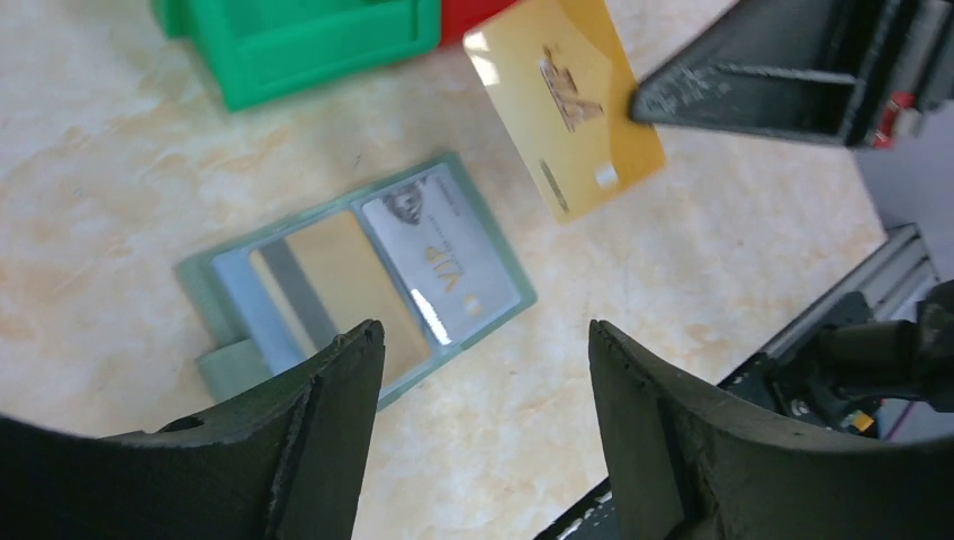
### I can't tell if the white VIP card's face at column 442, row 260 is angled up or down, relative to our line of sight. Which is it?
Up.

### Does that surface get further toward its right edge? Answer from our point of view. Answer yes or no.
Yes.

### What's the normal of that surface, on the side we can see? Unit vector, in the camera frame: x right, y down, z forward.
(0.49, -0.25, -0.84)

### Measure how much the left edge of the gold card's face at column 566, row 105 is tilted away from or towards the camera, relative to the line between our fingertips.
6 degrees towards the camera.

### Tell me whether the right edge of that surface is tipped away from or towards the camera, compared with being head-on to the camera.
Away from the camera.

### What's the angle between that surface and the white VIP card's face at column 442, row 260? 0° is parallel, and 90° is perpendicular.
35 degrees.

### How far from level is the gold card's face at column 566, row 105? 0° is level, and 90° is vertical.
33 degrees.

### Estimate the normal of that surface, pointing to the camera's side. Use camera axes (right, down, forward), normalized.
(0.10, 0.20, -0.98)

